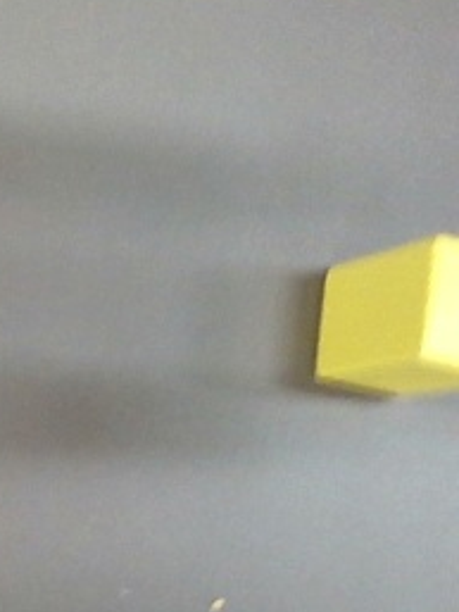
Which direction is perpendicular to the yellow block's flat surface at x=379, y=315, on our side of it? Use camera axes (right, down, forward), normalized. [-0.67, -0.22, -0.71]
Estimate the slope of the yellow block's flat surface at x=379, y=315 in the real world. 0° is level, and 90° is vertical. 84 deg
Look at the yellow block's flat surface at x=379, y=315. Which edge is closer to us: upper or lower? The lower edge
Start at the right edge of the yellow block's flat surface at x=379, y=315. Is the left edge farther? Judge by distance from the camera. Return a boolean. True
